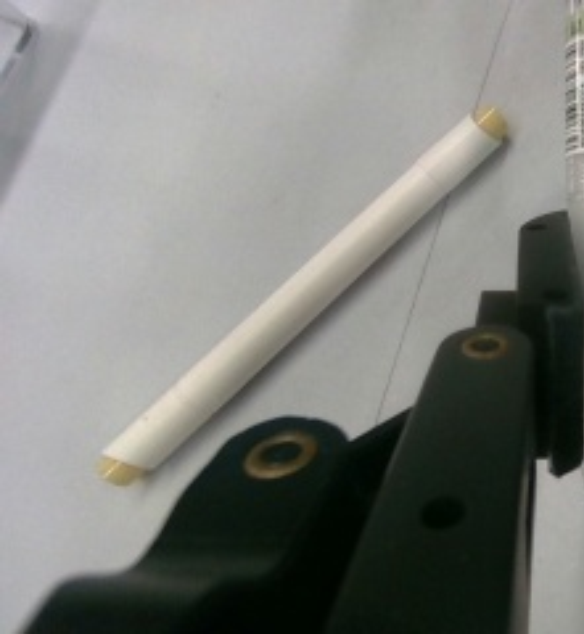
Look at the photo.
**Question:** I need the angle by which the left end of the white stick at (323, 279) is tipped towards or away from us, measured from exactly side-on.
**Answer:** away by 7 degrees

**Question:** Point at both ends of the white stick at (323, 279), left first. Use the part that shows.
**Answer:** (108, 480) and (500, 114)

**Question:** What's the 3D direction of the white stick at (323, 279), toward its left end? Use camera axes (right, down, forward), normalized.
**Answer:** (-0.69, 0.70, 0.18)

